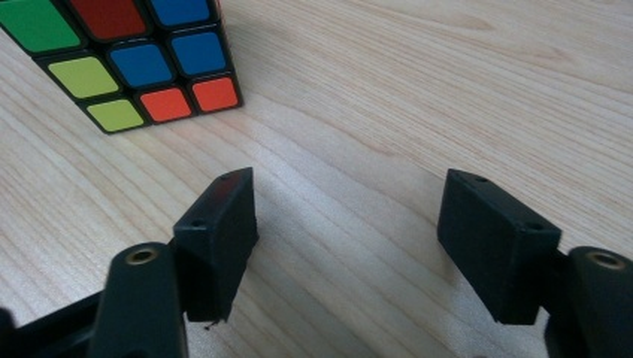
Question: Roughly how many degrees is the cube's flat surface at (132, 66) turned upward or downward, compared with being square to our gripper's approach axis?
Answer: 41 degrees down

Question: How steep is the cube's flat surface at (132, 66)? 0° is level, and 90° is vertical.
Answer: 88 degrees

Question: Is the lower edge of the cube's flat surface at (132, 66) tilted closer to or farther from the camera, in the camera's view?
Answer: farther

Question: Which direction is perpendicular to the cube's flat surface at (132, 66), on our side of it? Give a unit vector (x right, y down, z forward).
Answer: [0.26, 0.83, -0.50]

